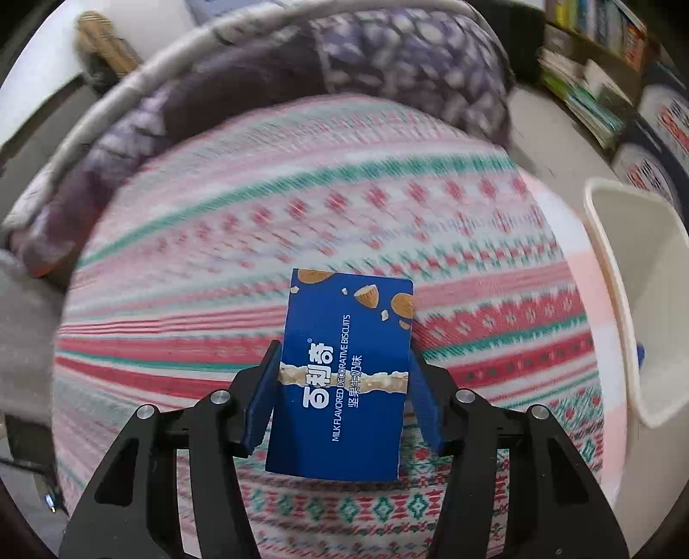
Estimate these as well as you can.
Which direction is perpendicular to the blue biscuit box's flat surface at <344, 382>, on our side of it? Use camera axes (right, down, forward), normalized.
[0.00, -0.38, -0.92]
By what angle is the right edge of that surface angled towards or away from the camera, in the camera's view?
0 degrees
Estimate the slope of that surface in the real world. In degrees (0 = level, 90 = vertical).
12 degrees
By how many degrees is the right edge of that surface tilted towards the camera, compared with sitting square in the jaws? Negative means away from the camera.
0
